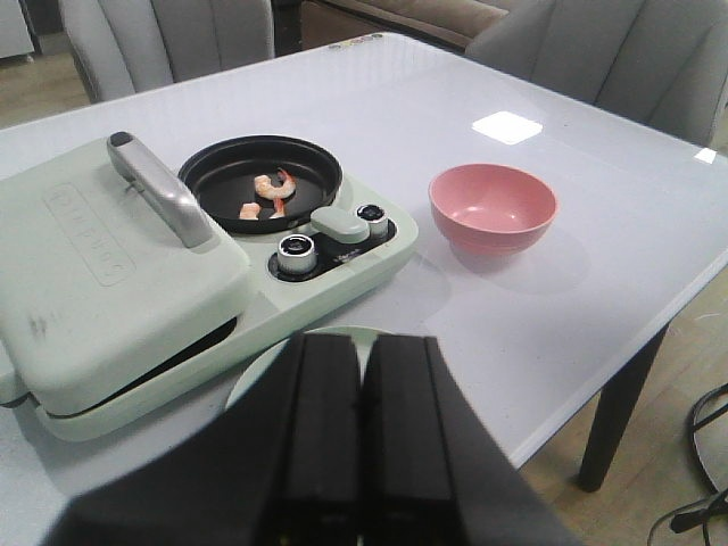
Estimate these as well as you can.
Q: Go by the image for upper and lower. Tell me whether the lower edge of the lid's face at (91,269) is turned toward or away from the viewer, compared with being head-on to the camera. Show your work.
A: Normal (right, down, forward): (-0.05, -0.66, -0.75)
Result: toward
